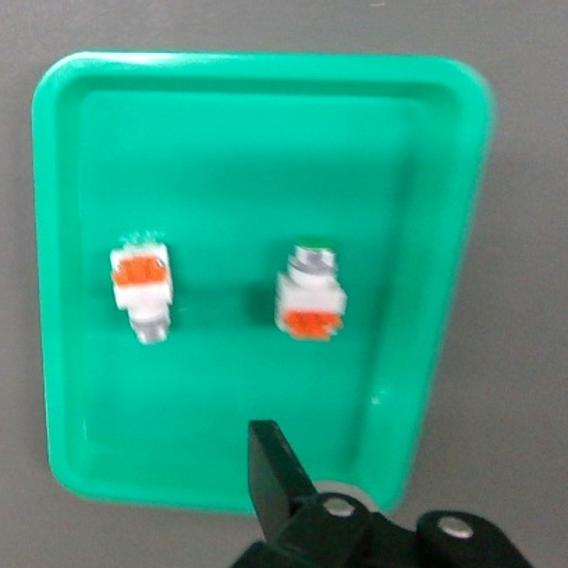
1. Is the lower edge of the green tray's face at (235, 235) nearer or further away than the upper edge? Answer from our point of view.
further away
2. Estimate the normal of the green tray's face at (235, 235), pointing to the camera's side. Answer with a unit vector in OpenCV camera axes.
(0.16, 0.39, -0.91)
